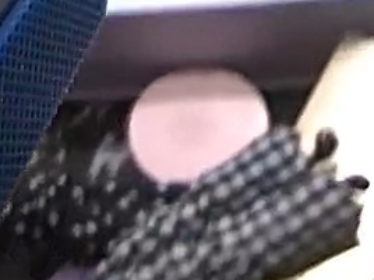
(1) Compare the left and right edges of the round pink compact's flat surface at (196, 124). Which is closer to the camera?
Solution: the right edge
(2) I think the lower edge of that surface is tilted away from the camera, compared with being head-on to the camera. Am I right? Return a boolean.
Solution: false
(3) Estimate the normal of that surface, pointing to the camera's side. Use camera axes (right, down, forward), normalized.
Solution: x=-0.27, y=-0.40, z=-0.88
